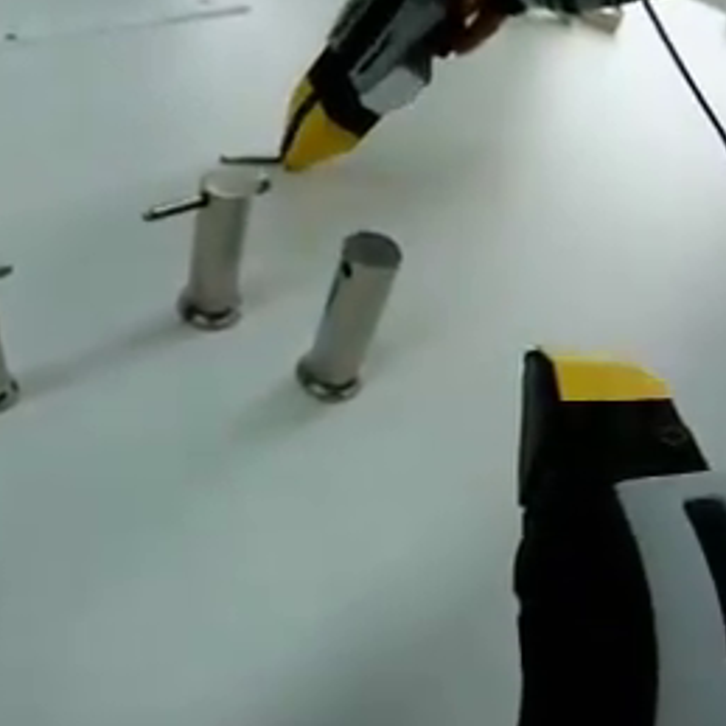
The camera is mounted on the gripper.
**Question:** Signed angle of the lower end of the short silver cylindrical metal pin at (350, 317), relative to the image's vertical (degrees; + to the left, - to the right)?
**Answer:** 19

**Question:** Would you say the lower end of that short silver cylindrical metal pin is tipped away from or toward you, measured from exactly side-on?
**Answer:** Away.

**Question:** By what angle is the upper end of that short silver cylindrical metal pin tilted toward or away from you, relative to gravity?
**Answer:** 1 degree away.

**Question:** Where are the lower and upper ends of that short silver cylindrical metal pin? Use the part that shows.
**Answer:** (320, 399) and (377, 233)

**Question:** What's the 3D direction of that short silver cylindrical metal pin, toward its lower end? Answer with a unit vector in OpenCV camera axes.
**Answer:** x=-0.24, y=0.65, z=0.72

